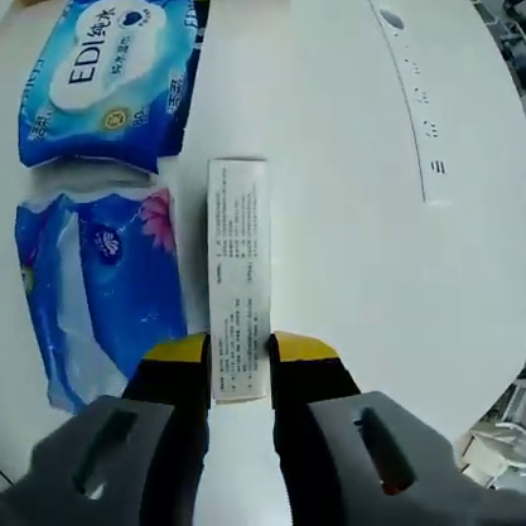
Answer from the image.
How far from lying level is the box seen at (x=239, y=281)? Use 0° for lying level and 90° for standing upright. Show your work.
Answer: Ends: lower (x=241, y=402); upper (x=238, y=159)
Axis, upper to lower (right, down, forward): [0.02, 1.00, 0.02]
Up: [0.27, 0.09, -0.96]
Result: 4 degrees
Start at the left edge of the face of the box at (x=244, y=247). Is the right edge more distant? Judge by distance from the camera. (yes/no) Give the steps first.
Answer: Normal (right, down, forward): [0.22, 0.03, -0.98]
Result: Yes
